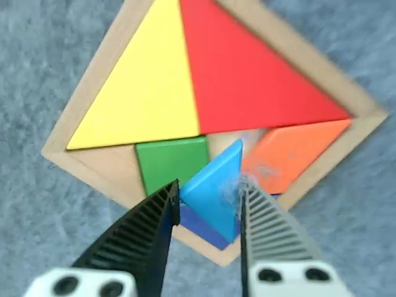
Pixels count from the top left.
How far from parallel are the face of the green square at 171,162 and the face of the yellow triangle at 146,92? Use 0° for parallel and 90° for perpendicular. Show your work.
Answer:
Normal (right, down, forward): (-0.06, 0.41, -0.91)
Other normal: (-0.07, 0.36, -0.93)
Result: 3 degrees
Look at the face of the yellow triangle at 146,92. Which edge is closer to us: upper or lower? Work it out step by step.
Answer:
Normal (right, down, forward): (-0.07, 0.36, -0.93)
Result: upper
